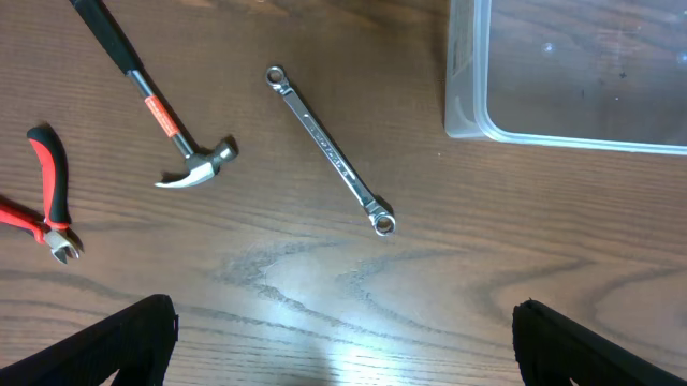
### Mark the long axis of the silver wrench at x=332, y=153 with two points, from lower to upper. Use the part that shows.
x=392, y=233 and x=269, y=68

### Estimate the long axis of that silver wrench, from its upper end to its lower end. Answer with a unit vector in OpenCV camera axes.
(0.60, 0.80, 0.07)

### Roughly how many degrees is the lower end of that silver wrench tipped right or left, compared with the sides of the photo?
right by 37°

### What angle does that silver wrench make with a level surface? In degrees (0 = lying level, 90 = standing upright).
1°

